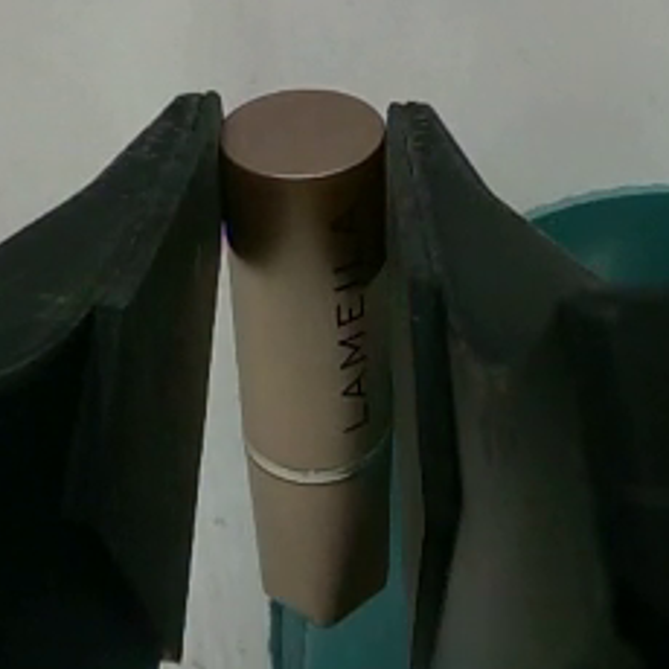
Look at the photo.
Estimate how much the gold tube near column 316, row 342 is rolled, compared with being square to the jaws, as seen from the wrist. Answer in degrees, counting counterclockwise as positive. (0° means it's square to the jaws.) 0
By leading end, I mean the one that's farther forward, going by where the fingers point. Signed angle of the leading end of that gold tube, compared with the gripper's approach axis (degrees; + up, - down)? 64
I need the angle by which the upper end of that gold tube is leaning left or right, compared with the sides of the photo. left by 2°
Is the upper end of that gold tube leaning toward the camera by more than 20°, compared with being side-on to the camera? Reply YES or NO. YES
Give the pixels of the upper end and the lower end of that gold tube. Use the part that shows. column 308, row 90 and column 324, row 624
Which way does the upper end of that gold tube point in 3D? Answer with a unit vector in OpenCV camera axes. x=-0.02, y=-0.75, z=-0.66
